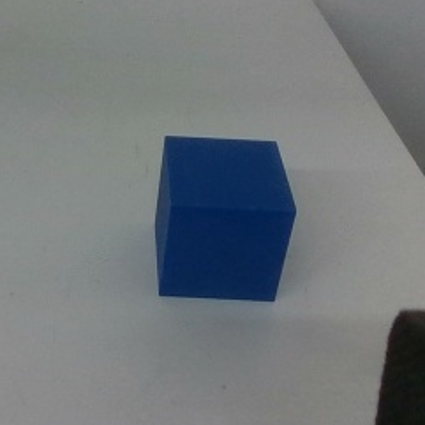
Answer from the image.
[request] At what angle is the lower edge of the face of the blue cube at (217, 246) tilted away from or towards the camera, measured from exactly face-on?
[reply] Away from the camera by 43°.
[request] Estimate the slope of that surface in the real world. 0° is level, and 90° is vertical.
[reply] 87°.
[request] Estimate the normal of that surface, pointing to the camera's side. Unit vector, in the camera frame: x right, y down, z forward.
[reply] (0.08, 0.65, -0.76)
